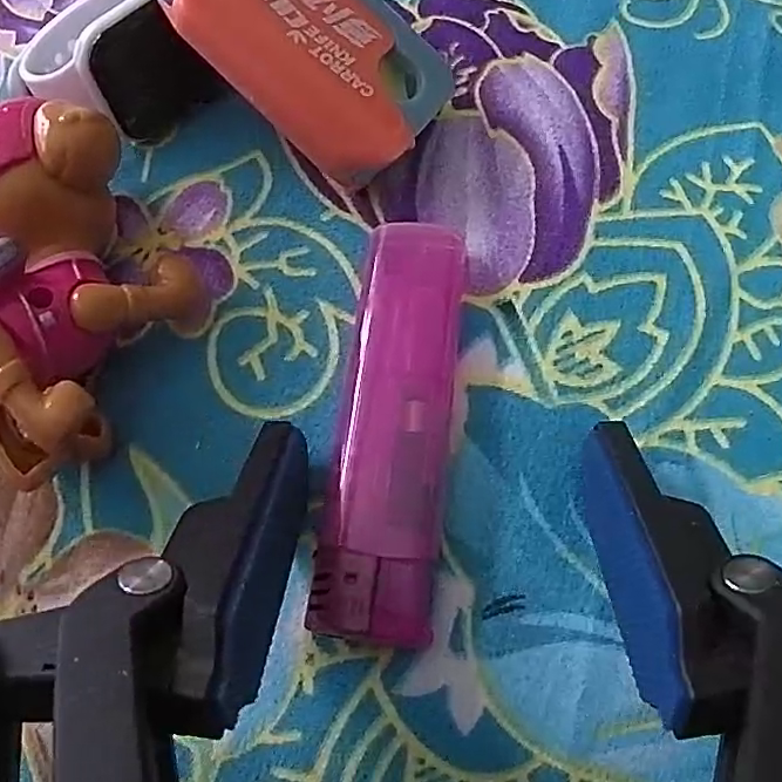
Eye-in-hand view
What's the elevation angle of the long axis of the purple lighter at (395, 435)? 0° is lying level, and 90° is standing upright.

4 degrees

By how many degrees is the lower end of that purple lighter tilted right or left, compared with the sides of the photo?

Left by 8 degrees

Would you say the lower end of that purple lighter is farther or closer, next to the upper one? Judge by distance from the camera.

Closer

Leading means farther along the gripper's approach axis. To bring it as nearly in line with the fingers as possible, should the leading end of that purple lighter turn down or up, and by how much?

Turn it down by 40 degrees

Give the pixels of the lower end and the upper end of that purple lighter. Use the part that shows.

(367, 646) and (424, 223)

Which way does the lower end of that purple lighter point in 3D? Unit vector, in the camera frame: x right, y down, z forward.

[-0.13, 0.91, -0.40]

